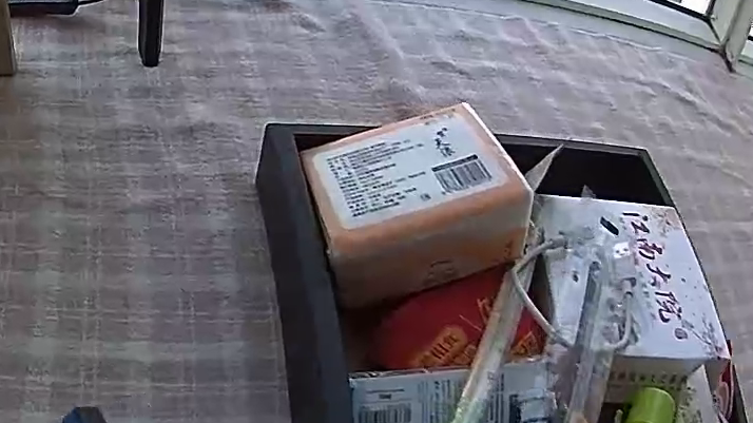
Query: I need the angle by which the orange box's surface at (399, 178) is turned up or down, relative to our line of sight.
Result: 52 deg up
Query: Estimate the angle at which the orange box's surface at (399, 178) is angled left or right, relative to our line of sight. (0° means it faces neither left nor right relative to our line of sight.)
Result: 4 deg left
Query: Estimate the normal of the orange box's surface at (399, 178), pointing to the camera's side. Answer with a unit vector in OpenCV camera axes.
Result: (-0.05, -0.76, -0.65)
